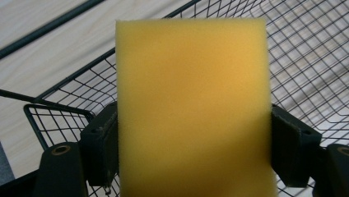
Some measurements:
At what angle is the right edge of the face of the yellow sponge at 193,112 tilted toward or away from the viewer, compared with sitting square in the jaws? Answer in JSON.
{"direction": "away", "degrees": 2}
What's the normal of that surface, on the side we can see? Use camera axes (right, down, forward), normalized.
[0.04, 0.01, -1.00]
